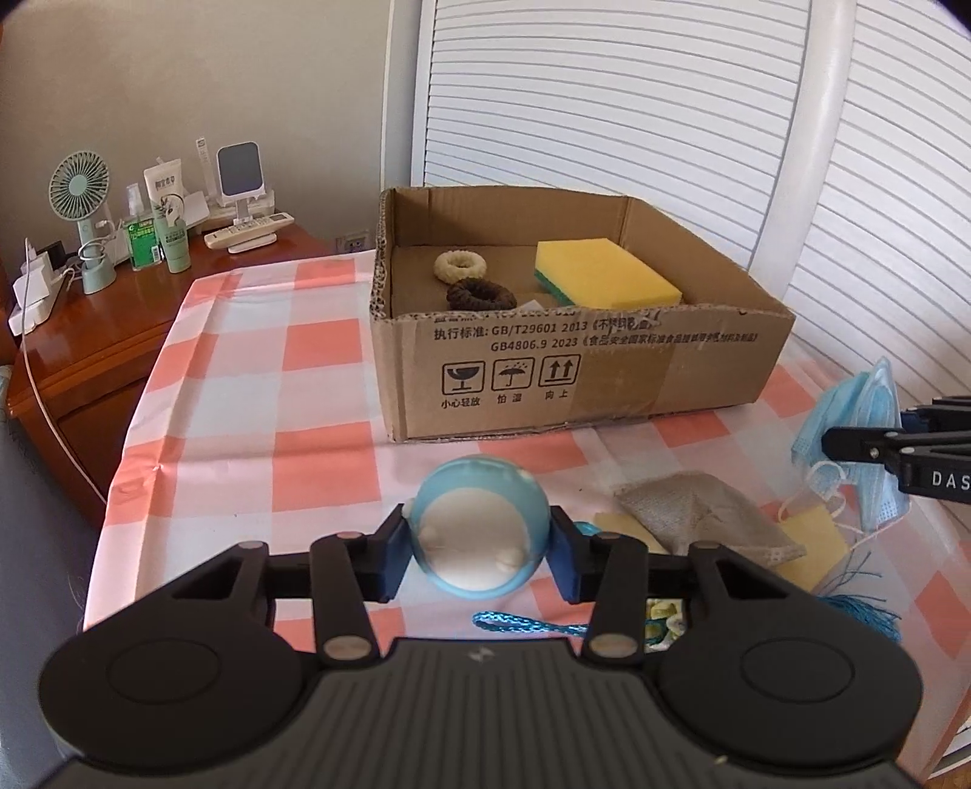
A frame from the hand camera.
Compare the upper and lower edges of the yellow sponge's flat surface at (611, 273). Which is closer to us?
lower
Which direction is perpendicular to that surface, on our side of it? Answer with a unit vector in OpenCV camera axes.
[0.04, -0.73, -0.69]
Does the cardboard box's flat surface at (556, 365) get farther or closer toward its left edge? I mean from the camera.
closer
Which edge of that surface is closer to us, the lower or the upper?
upper
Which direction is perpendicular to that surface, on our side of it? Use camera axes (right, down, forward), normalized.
[0.20, 0.65, -0.73]
